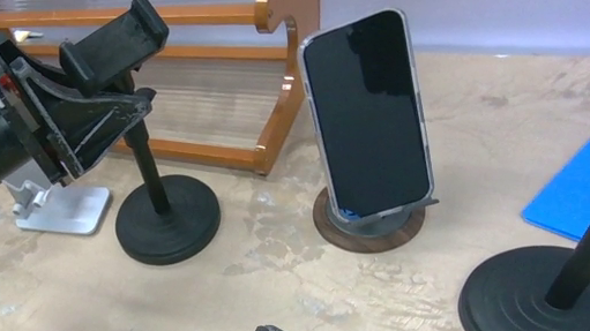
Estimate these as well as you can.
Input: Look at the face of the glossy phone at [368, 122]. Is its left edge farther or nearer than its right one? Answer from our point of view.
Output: nearer
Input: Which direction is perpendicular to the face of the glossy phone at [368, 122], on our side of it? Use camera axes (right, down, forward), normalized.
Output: [0.20, 0.14, -0.97]
